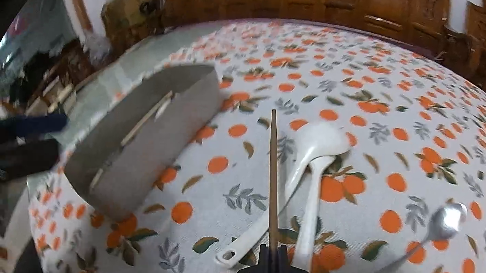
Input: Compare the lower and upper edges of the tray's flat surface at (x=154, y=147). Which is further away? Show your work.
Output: Normal (right, down, forward): (0.83, 0.25, -0.50)
Result: the lower edge
